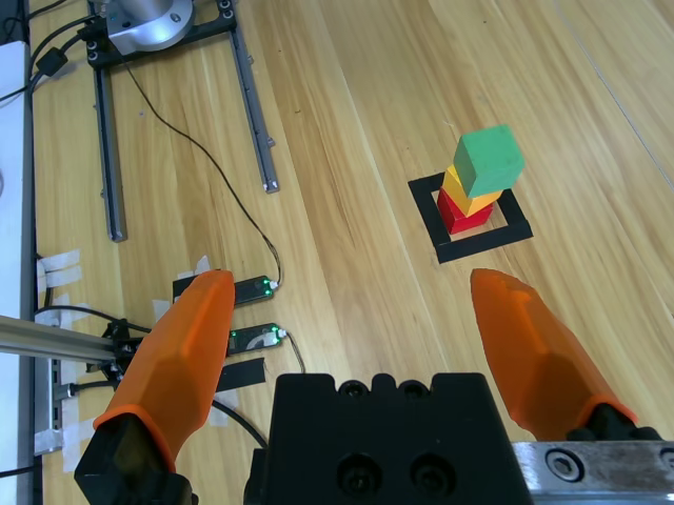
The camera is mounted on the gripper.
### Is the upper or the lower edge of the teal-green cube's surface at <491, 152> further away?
upper

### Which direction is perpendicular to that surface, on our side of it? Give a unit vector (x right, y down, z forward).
x=-0.12, y=-0.32, z=-0.94

